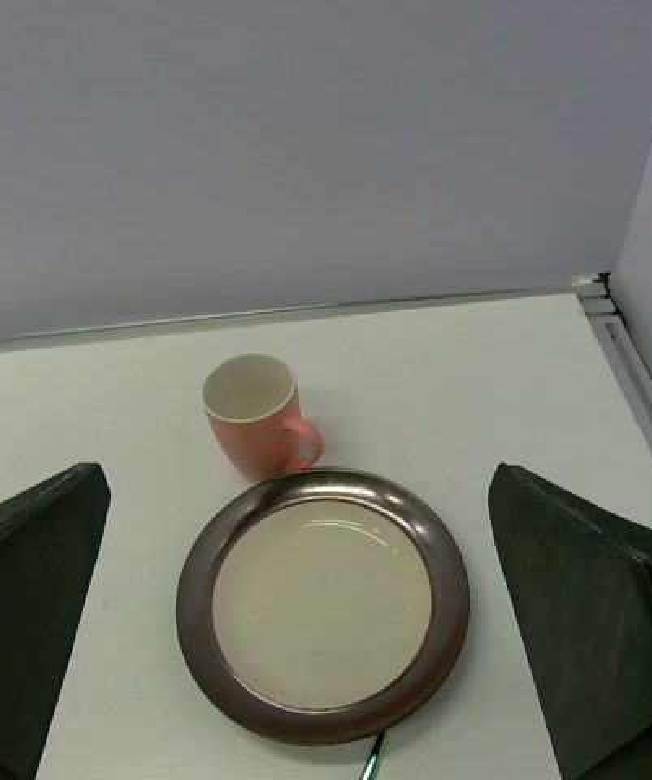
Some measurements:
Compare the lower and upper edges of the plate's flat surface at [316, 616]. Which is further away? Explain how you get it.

Normal (right, down, forward): [-0.10, -0.67, -0.73]
Result: Upper

